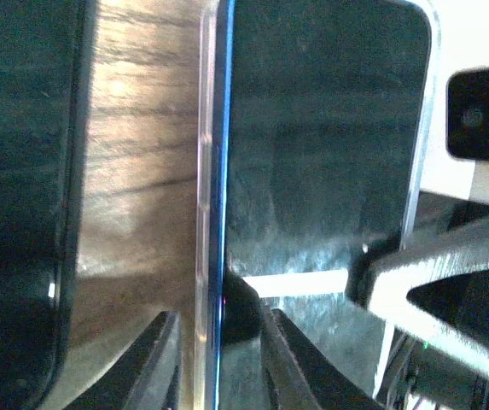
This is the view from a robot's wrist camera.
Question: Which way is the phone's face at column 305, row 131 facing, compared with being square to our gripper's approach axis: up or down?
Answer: up

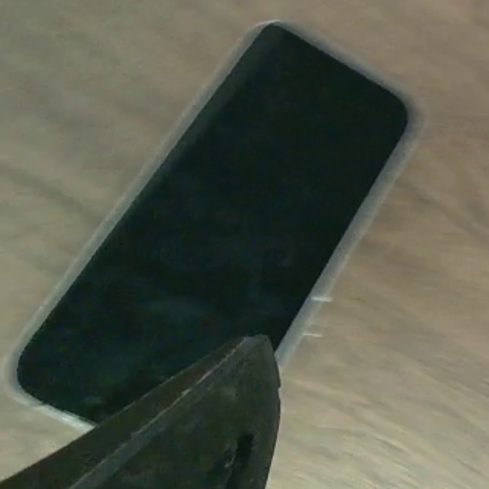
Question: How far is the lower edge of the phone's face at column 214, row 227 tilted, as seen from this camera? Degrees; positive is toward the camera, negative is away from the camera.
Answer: 6

